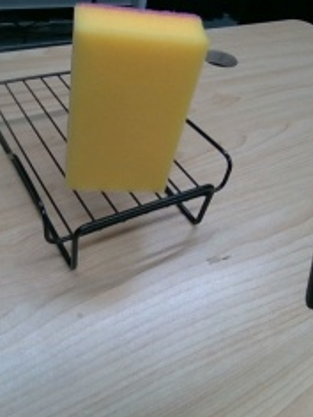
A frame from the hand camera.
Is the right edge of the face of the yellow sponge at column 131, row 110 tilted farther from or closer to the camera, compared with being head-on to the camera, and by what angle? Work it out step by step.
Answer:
Normal (right, down, forward): (0.17, 0.71, -0.69)
Result: Farther by 9°
